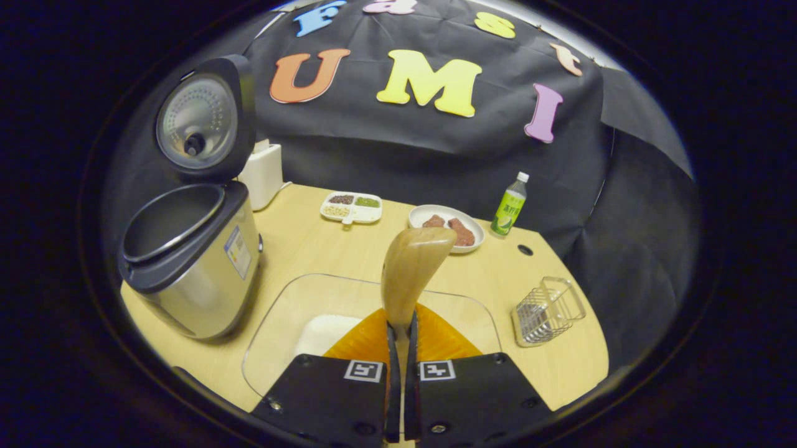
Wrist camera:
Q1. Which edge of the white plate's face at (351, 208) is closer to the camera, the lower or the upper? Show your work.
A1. Normal (right, down, forward): [0.19, -0.82, -0.54]
Result: Lower

